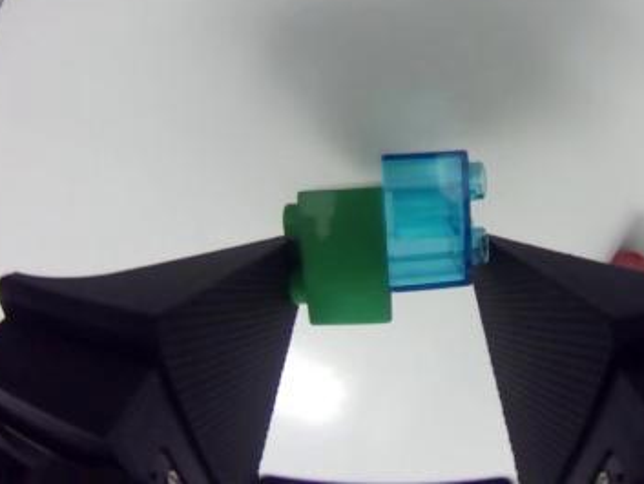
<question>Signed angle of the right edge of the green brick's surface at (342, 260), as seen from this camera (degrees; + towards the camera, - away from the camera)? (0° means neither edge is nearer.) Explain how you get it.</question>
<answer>Normal (right, down, forward): x=-0.14, y=0.17, z=-0.97
Result: 6</answer>
